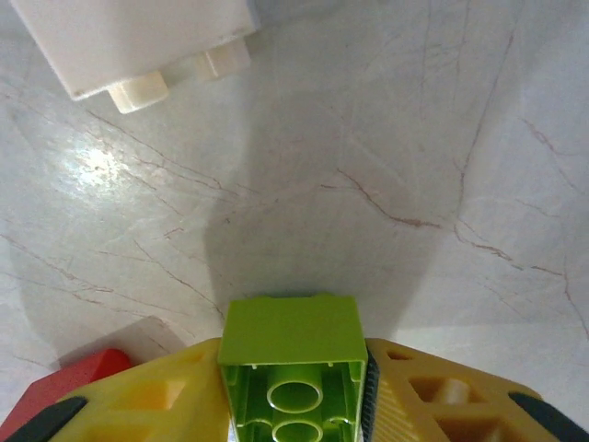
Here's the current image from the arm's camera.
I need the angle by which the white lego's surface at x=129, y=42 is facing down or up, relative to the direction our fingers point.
down by 4°
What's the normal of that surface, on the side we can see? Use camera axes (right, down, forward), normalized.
(0.02, 0.50, -0.87)
